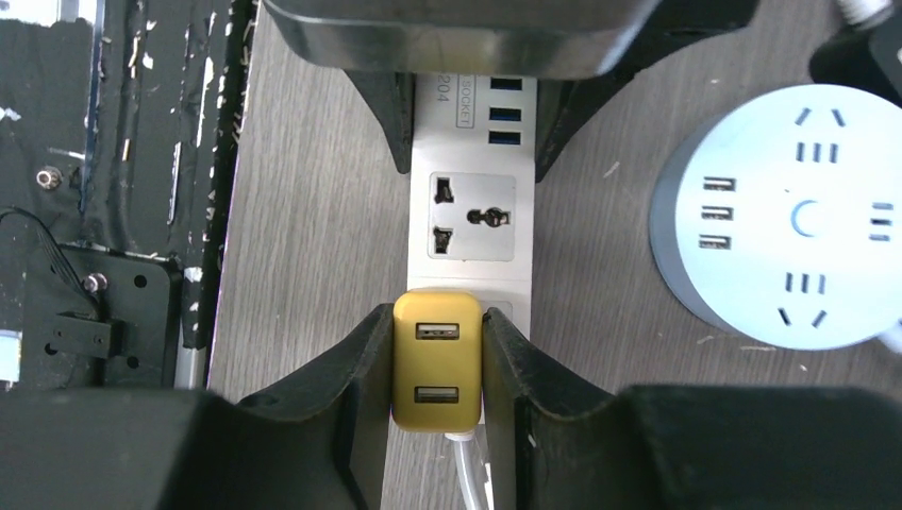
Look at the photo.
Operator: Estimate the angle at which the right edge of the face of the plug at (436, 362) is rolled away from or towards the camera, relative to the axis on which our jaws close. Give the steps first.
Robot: Normal (right, down, forward): x=0.05, y=-0.09, z=-0.99
Line between the fingertips: x=1.00, y=0.00, z=0.02
Result: 2° away.
